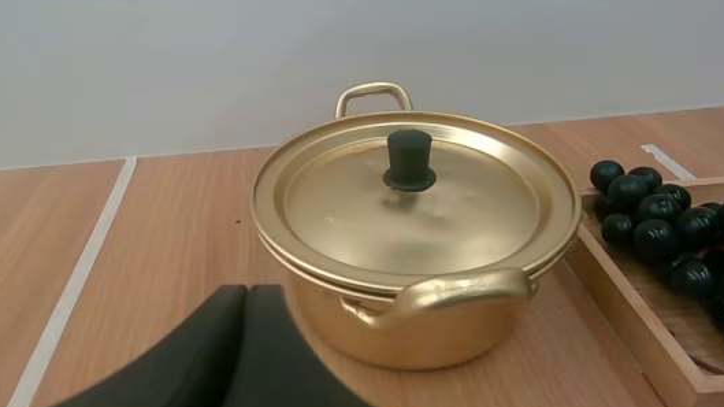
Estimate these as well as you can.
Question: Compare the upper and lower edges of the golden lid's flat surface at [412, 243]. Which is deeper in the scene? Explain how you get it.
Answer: Normal (right, down, forward): x=-0.03, y=-0.82, z=-0.58
Result: The upper edge.

